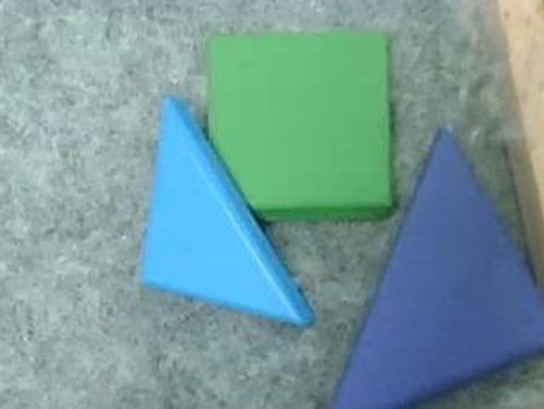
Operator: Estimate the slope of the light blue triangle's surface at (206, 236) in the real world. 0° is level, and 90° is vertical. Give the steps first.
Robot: Normal (right, down, forward): [-0.24, -0.07, -0.97]
Up: [-0.03, -0.47, -0.88]
Result: 27°
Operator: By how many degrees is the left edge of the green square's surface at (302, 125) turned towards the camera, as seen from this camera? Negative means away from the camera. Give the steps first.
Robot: Normal (right, down, forward): [0.03, -0.39, -0.92]
Result: 4
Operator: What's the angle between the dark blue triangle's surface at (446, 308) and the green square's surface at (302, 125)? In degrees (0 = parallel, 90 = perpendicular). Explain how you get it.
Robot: Normal (right, down, forward): [-0.01, -0.48, -0.88]
Other normal: [0.03, -0.39, -0.92]
Result: 6°
